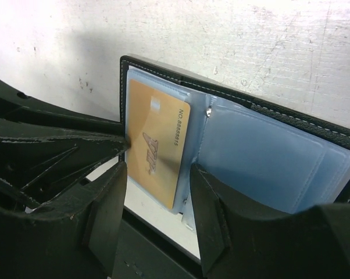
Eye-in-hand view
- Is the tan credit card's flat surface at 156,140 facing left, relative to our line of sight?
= Yes.
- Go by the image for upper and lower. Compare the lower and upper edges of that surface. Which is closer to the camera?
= Upper.
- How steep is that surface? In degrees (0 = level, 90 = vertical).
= 2 degrees.
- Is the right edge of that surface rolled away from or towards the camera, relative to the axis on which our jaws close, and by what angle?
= 43 degrees towards.
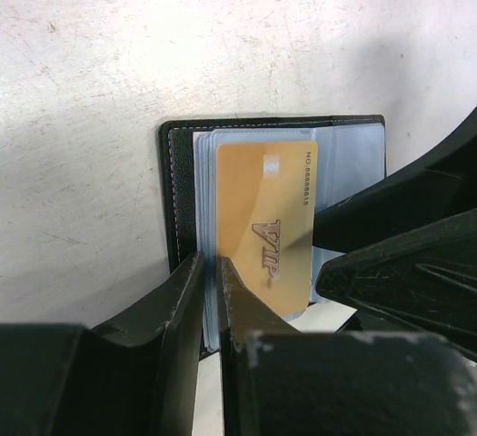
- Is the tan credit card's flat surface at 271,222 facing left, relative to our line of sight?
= No.
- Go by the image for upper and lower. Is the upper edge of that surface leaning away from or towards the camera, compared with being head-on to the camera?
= Towards.
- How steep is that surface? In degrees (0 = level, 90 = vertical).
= 8 degrees.
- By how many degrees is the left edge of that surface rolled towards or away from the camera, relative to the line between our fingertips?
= 31 degrees towards.
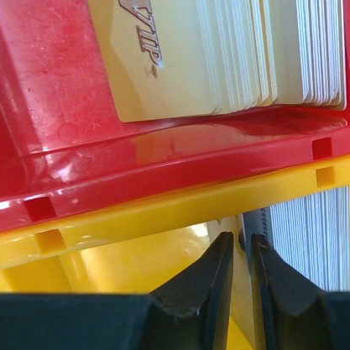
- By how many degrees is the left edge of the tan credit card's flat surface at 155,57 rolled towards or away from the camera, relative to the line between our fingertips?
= 22 degrees away.
